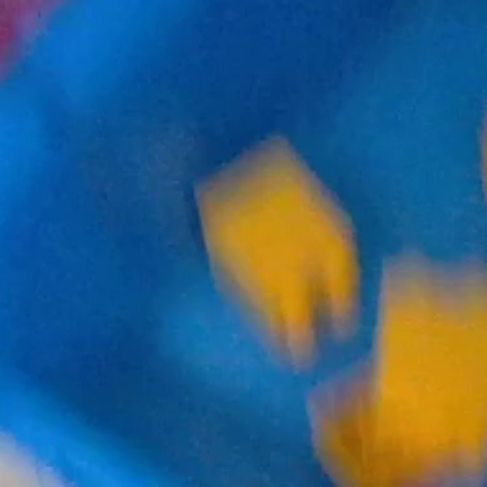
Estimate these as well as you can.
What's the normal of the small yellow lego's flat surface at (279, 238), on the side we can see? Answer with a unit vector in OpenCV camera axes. [-0.11, -0.43, -0.90]
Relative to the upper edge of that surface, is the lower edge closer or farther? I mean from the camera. Closer.
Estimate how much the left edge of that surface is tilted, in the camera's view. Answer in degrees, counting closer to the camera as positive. -5
